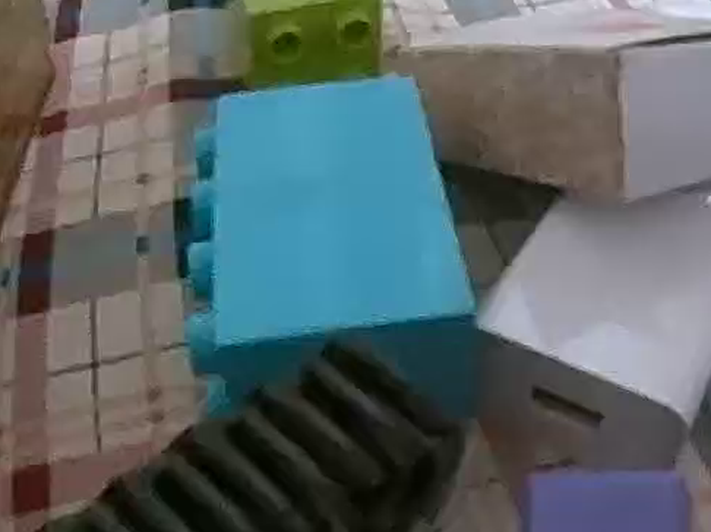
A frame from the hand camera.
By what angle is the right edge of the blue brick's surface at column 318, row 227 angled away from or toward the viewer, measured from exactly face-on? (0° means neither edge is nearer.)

Toward by 5°.

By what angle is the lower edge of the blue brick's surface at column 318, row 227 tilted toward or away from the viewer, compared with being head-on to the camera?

Toward by 47°.

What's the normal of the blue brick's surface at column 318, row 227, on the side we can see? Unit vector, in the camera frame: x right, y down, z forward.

(-0.04, -0.70, -0.71)

